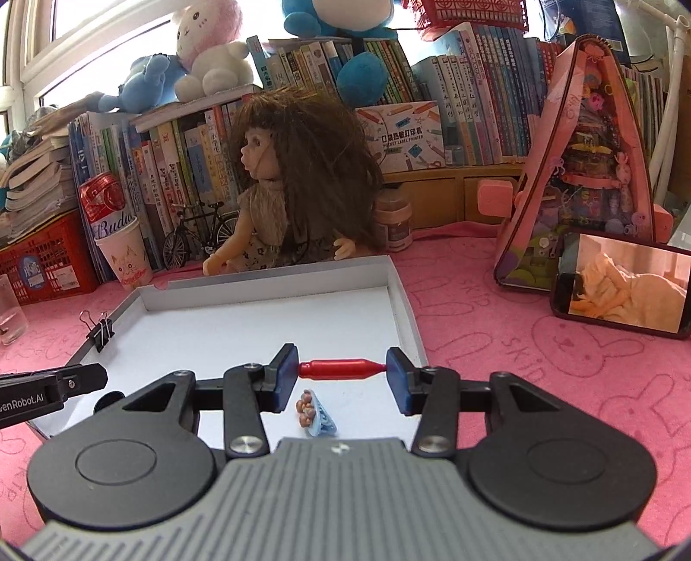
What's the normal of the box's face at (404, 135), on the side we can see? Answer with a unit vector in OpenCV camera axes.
x=0.04, y=0.42, z=-0.90
